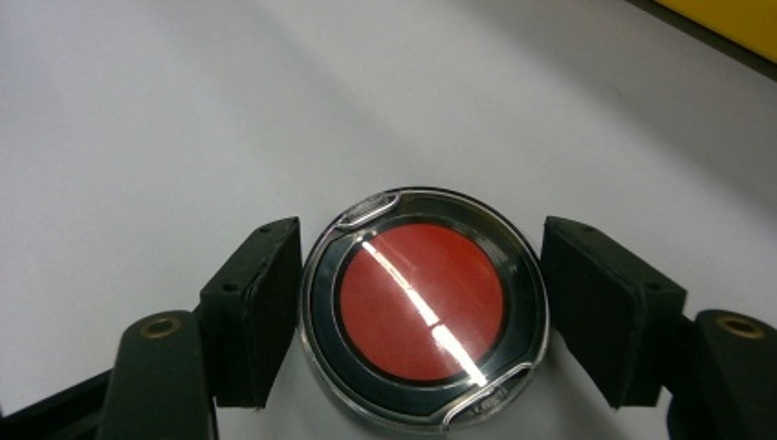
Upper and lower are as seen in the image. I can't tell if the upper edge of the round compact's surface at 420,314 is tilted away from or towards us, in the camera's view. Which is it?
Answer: Away.
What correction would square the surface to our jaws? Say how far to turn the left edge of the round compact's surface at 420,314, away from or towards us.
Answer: Turn it towards us by 5°.
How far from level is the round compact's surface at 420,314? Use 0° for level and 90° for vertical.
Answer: 6°.
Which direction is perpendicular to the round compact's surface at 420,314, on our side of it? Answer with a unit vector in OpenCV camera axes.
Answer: (-0.08, -0.41, -0.91)
